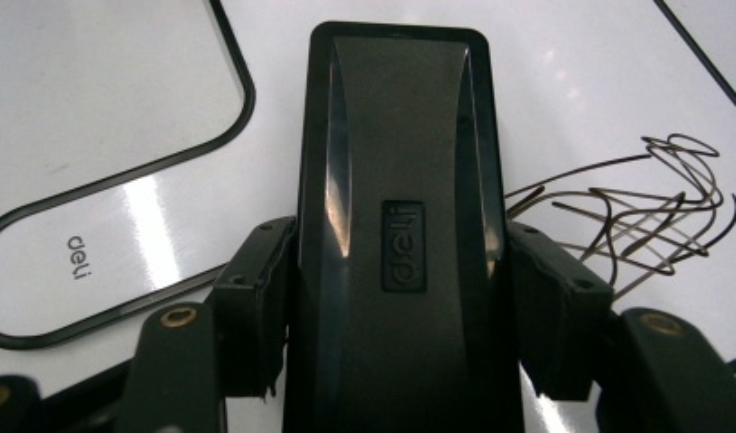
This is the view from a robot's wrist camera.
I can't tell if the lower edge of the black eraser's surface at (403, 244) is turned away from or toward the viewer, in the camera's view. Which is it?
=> toward
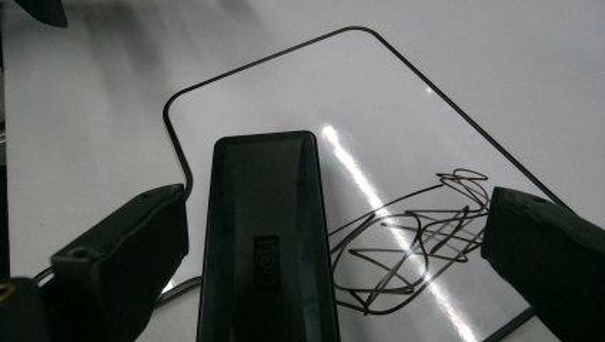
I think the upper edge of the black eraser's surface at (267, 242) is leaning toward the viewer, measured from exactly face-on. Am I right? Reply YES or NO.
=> NO
